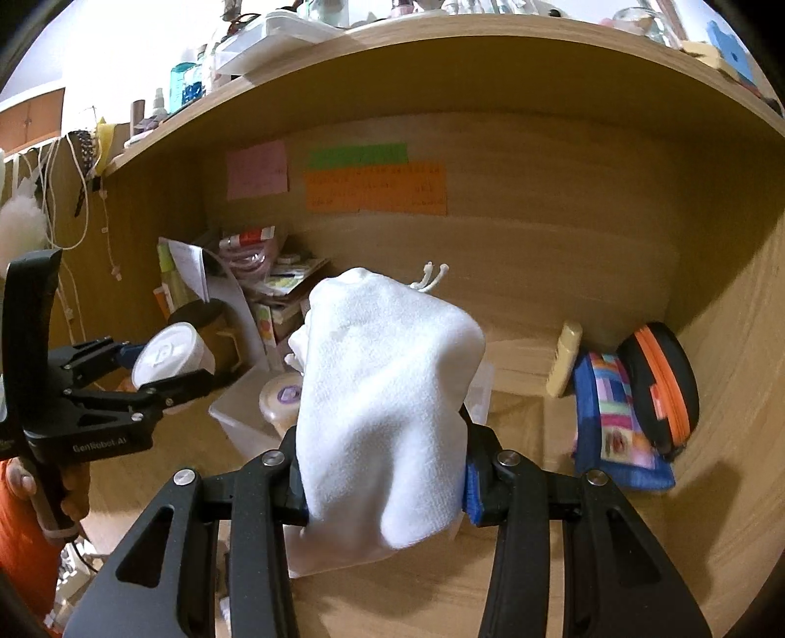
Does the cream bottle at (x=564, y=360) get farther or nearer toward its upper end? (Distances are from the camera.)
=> nearer
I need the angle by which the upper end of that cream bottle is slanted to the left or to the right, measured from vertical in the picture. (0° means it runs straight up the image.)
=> right by 17 deg
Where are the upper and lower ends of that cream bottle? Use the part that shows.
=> (x=574, y=322) and (x=551, y=398)
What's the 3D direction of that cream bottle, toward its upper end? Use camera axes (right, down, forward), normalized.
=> [-0.04, -0.88, -0.48]
